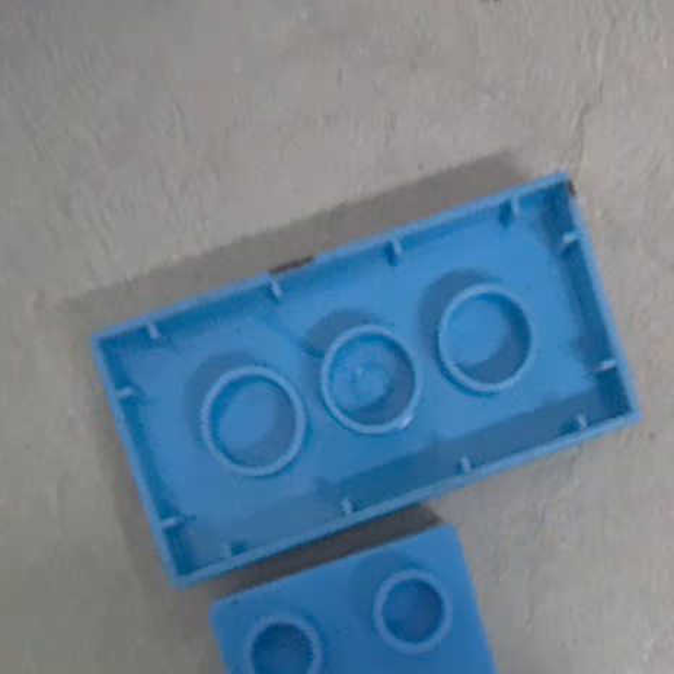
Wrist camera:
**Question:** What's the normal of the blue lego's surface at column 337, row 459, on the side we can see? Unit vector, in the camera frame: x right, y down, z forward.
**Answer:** (-0.05, -0.09, -0.99)

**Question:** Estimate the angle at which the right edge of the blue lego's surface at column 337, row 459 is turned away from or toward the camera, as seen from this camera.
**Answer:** 3° toward.

